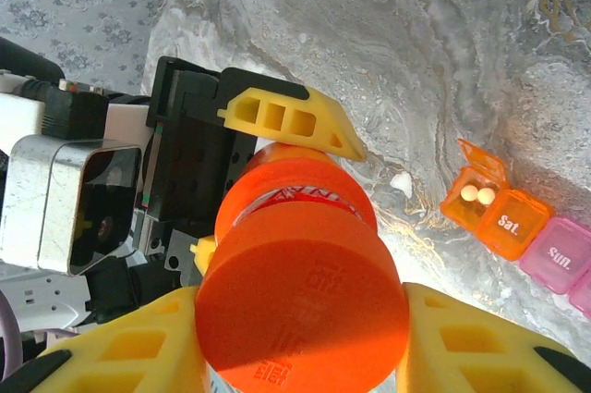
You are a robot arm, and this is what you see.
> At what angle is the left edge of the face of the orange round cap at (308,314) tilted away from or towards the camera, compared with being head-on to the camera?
towards the camera by 4°
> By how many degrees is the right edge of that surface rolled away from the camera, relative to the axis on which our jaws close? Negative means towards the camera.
1
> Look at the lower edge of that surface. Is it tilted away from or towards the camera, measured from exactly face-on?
away from the camera
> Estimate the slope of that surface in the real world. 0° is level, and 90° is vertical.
47°
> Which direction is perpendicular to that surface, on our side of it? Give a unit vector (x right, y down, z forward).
x=0.02, y=0.35, z=-0.94
